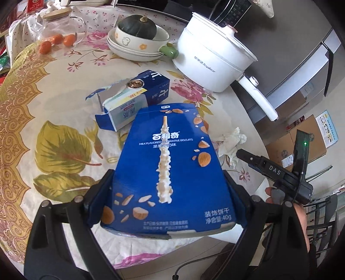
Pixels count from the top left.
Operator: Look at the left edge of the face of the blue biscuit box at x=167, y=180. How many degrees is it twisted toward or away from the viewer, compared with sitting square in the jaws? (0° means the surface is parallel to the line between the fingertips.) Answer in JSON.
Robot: {"direction": "away", "degrees": 6}
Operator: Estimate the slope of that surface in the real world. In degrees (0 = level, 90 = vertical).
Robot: 37°.
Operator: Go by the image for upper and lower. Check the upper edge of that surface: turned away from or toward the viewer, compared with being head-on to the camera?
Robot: Away.
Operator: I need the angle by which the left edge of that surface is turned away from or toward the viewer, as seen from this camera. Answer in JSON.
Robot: {"direction": "away", "degrees": 6}
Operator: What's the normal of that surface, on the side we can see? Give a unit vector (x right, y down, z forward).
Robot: x=-0.07, y=-0.77, z=-0.64
